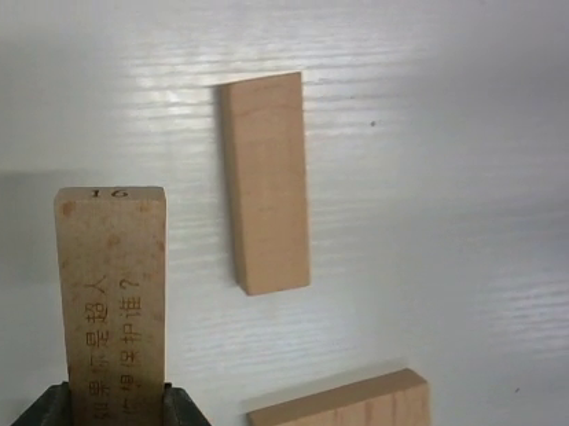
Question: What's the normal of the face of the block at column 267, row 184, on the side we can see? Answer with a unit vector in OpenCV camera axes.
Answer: [0.32, 0.17, -0.93]

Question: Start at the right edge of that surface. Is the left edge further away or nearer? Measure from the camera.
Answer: Nearer

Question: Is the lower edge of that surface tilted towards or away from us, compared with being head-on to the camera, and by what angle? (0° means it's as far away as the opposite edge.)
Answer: Away by 7 degrees

